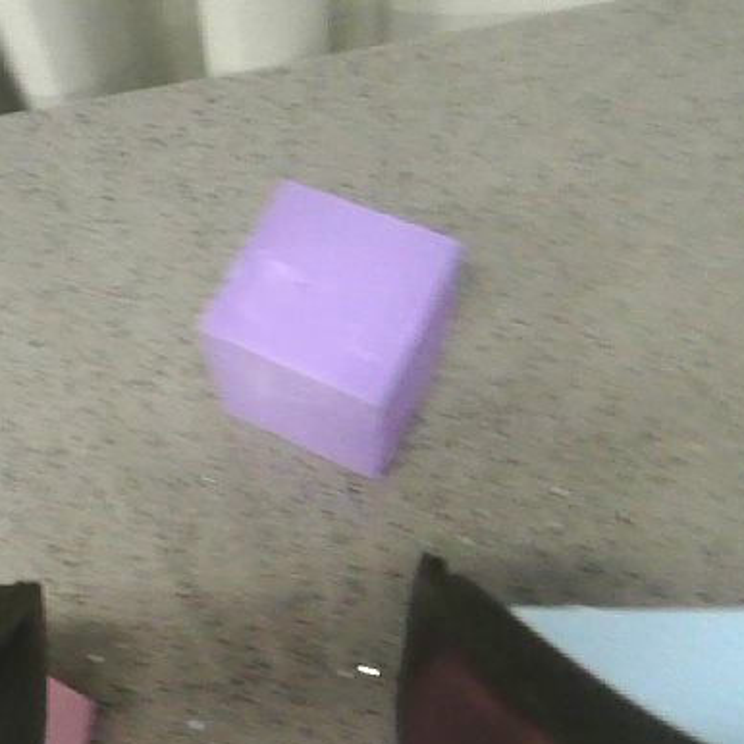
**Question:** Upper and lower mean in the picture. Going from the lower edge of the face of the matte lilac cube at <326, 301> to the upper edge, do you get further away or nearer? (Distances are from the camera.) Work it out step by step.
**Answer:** Normal (right, down, forward): x=0.02, y=-0.44, z=-0.90
Result: further away

